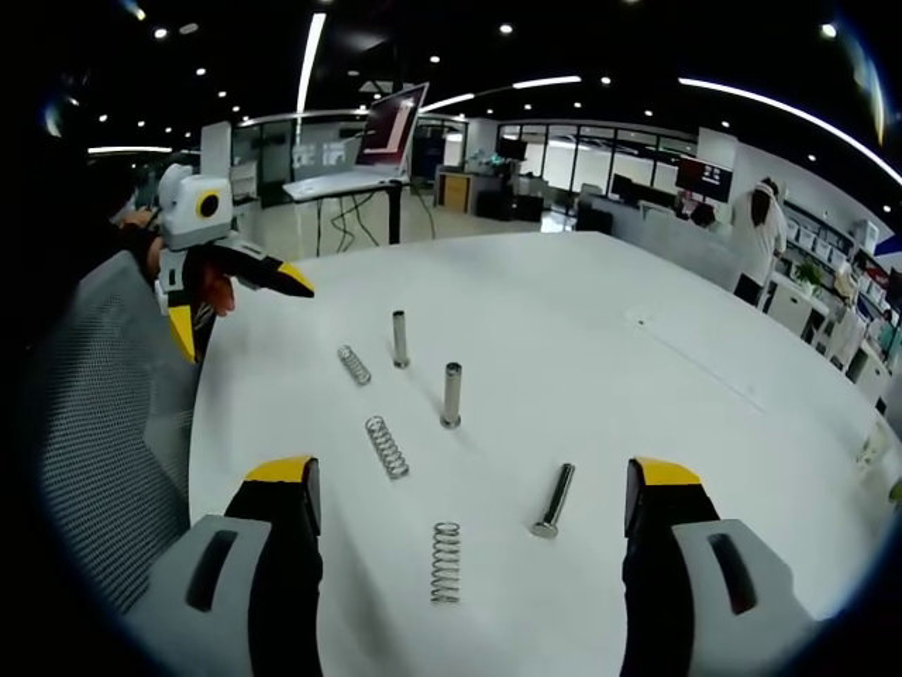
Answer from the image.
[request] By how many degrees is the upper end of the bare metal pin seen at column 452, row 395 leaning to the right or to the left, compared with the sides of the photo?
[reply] 4 deg right
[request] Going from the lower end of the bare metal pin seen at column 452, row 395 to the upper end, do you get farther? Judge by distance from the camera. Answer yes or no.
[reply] no
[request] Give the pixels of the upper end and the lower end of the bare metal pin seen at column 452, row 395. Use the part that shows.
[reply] column 454, row 362 and column 450, row 428
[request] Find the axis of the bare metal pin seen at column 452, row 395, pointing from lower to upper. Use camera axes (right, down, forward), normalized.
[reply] (0.05, -0.83, -0.55)
